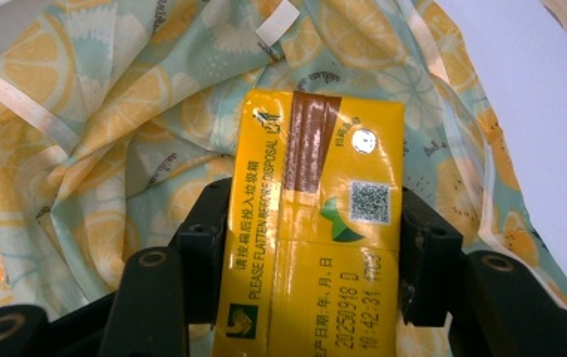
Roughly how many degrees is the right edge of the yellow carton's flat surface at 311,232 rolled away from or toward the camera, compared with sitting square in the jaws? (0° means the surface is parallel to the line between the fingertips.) 1° toward
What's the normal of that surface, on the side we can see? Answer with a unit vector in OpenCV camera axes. (0.03, -0.21, -0.98)
